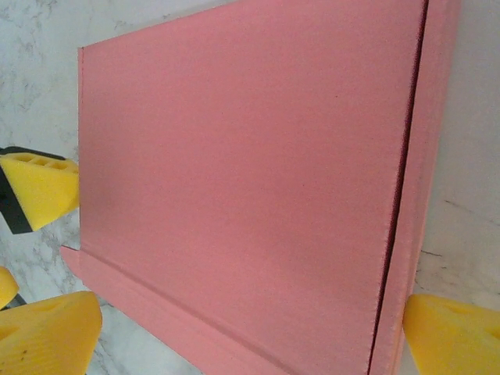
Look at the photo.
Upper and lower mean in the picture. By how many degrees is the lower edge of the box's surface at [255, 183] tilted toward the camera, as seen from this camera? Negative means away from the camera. -2
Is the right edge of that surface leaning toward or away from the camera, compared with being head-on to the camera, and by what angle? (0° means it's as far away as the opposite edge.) toward the camera by 38°
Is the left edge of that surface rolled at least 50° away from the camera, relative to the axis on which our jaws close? no
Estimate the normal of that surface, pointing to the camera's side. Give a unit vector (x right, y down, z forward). (-0.63, 0.03, -0.78)
